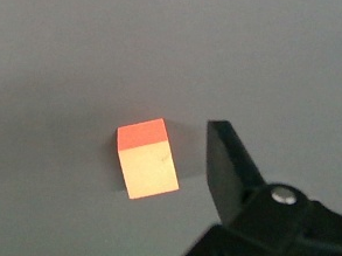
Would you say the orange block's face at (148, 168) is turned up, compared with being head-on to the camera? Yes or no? no
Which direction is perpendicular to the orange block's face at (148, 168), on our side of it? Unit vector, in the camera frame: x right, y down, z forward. [0.12, 0.34, -0.93]
